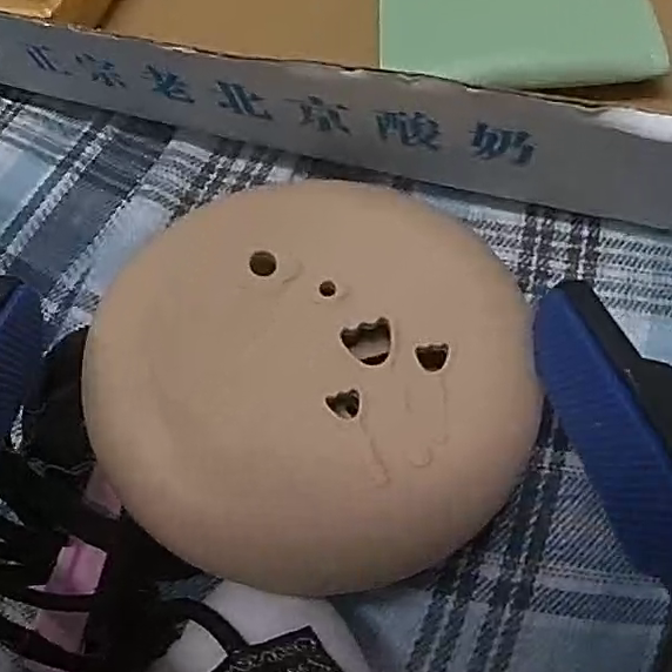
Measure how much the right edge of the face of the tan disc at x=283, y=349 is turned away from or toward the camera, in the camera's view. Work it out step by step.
Normal (right, down, forward): x=0.06, y=-0.41, z=-0.91
Result: 0 degrees.
